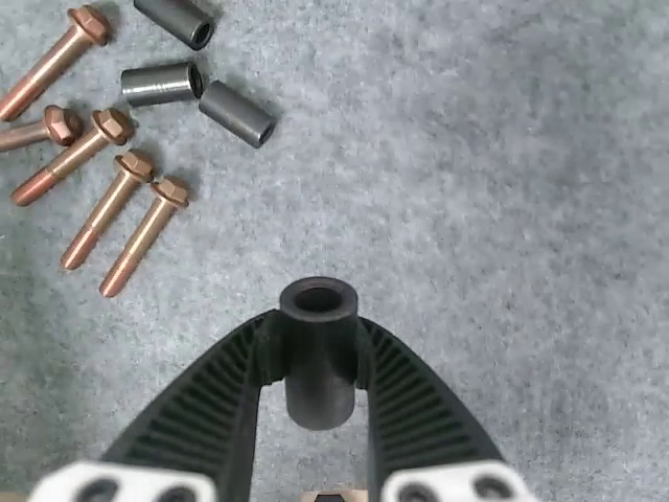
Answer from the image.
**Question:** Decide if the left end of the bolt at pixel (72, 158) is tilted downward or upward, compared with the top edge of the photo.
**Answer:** Down.

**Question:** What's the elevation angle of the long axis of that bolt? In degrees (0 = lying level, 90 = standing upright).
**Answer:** 6 deg.

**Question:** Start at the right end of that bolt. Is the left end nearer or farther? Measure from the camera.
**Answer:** Farther.

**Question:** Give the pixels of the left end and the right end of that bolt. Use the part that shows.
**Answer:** (16, 203) and (125, 116)

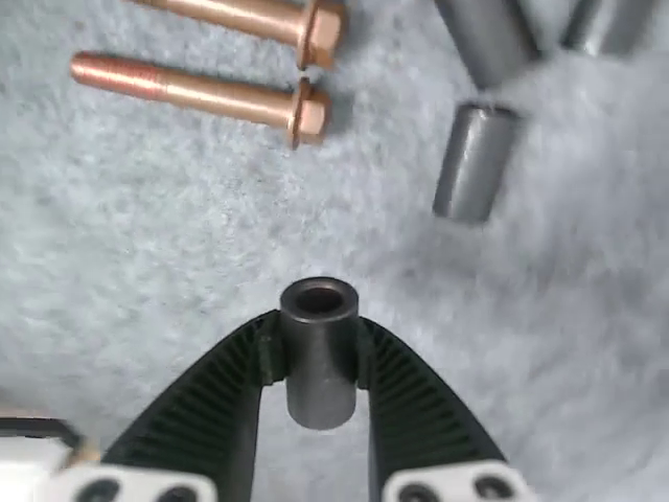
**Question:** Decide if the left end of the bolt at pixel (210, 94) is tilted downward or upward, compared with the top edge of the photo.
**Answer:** Up.

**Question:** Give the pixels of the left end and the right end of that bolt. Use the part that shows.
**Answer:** (71, 64) and (328, 120)

